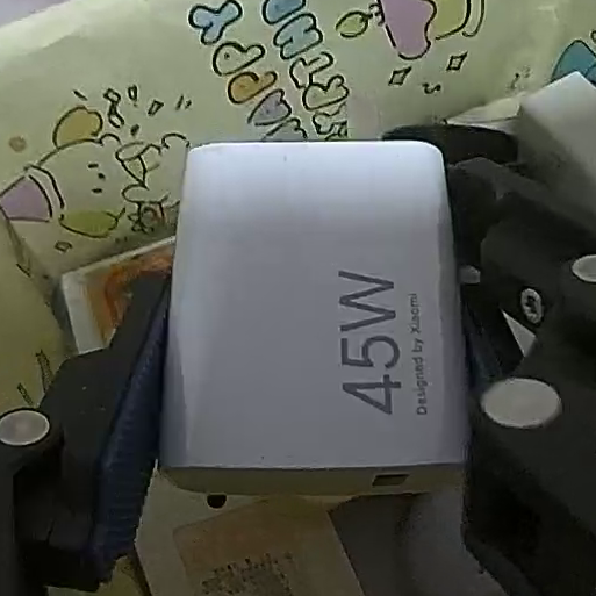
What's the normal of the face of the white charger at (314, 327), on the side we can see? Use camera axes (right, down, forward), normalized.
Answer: x=-0.01, y=-0.39, z=-0.92
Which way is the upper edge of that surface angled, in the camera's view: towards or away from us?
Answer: Away from us
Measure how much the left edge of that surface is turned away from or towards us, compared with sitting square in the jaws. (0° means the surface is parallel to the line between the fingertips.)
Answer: Away from us by 1 degree
